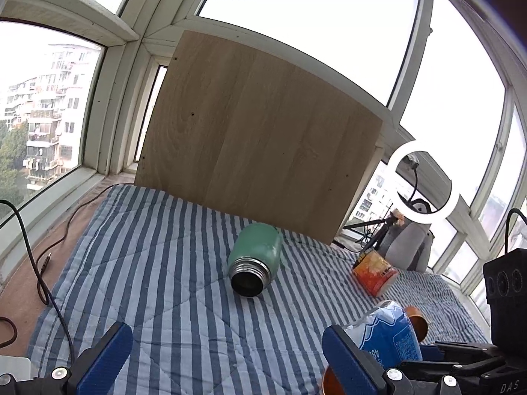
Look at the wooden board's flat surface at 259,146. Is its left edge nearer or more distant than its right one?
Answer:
Nearer.
